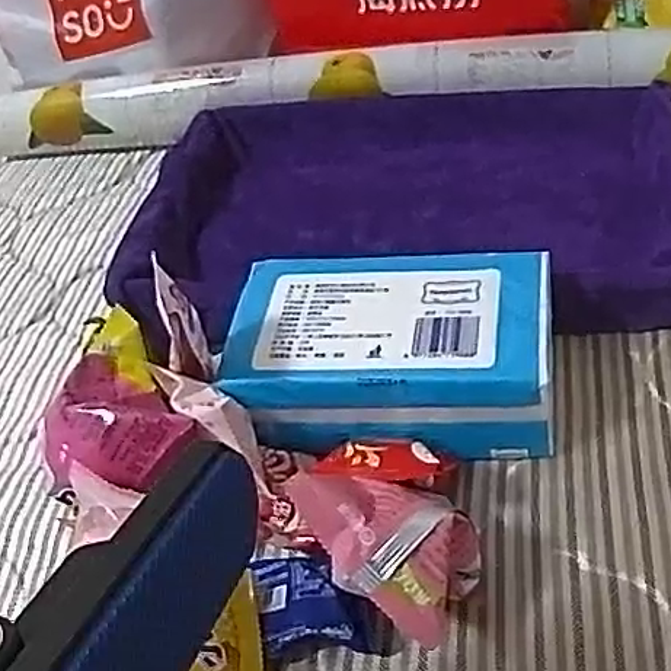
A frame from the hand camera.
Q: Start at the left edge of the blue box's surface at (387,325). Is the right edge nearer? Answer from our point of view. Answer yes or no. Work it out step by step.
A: Normal (right, down, forward): (-0.22, -0.69, -0.69)
Result: Yes.
